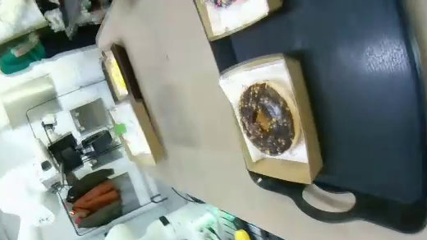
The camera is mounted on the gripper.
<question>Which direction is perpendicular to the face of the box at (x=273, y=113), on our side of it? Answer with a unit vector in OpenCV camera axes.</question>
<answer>x=-0.79, y=0.31, z=-0.52</answer>
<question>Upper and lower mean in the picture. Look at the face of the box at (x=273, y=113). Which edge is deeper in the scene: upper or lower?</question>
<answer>The lower edge</answer>
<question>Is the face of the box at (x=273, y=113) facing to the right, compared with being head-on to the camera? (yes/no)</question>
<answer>No</answer>
